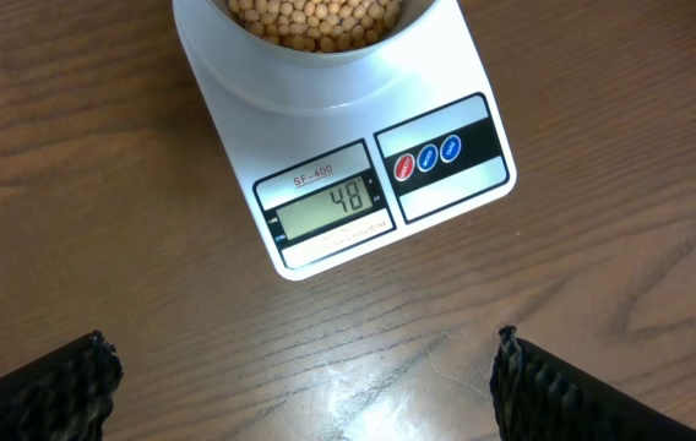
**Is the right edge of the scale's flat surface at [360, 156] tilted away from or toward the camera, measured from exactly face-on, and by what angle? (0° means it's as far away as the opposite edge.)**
Away by 12 degrees.

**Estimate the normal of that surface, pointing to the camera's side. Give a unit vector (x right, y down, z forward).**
x=0.18, y=0.09, z=-0.98

